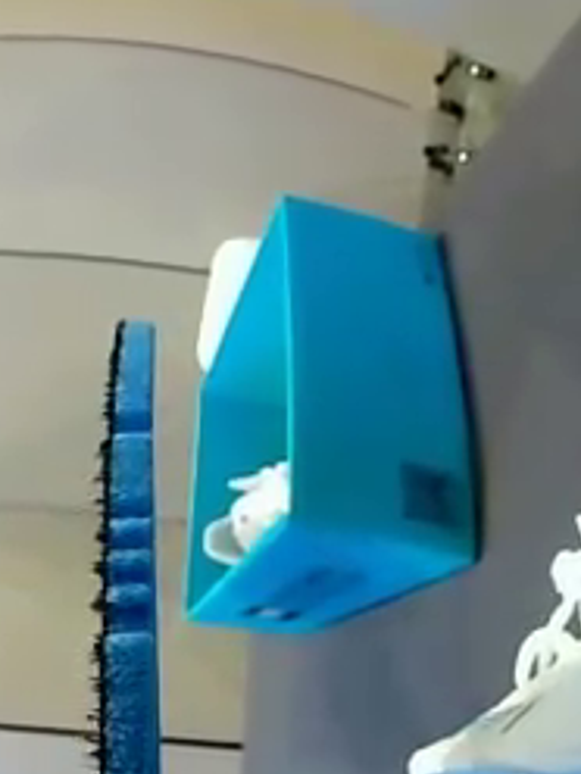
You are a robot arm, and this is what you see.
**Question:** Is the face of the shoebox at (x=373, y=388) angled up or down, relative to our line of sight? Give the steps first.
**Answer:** Normal (right, down, forward): [0.32, -0.49, -0.81]
Result: up

